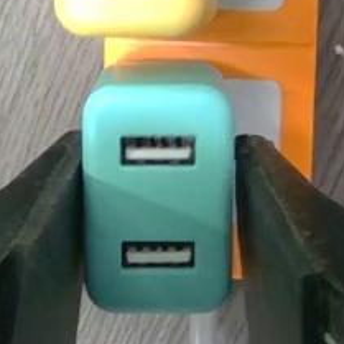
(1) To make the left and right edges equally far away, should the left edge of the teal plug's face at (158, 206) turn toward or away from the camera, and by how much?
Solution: turn it 2° toward the camera
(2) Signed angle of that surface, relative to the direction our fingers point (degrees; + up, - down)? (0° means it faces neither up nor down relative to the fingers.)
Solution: 44
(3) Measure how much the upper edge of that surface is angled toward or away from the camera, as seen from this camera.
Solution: 18° toward
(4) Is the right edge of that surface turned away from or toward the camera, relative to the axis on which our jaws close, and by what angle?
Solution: 1° toward
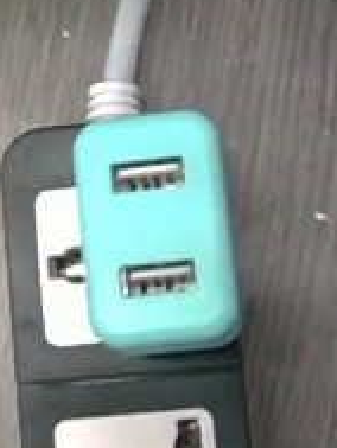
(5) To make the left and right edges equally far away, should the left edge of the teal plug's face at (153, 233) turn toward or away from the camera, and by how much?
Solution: turn it 3° toward the camera
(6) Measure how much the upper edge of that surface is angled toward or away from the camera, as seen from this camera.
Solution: 7° away
